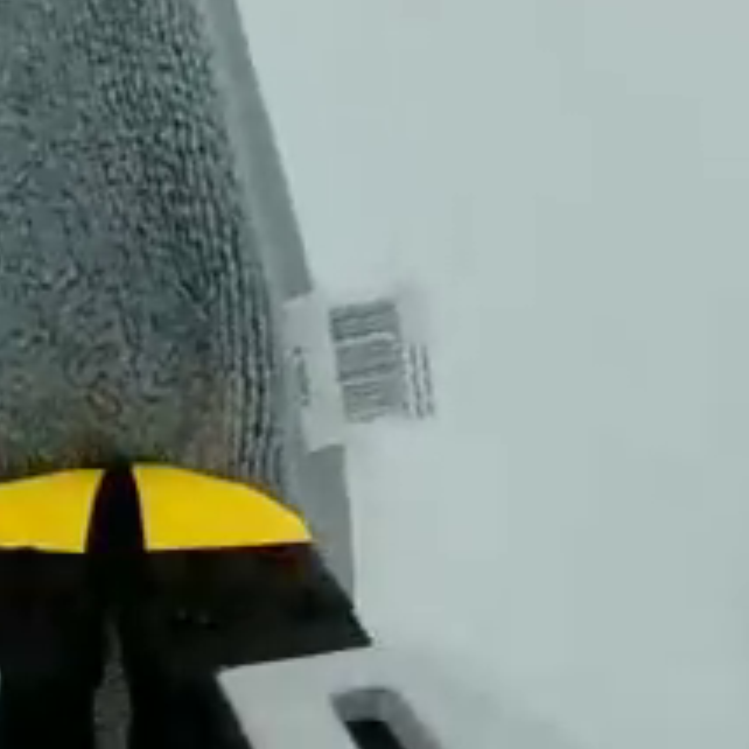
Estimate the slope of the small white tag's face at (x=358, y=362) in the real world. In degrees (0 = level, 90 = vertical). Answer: 3 degrees.
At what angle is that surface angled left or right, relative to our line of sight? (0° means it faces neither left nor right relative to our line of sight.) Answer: Right by 35 degrees.
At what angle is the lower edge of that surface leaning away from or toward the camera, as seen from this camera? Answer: Away from the camera by 5 degrees.
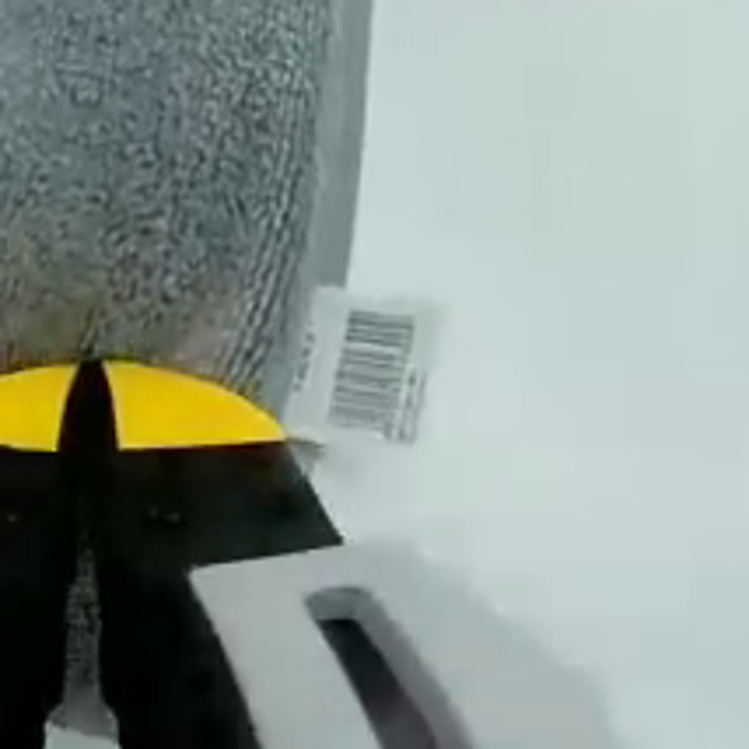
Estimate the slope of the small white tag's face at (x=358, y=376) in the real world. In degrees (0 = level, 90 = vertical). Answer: 2 degrees.
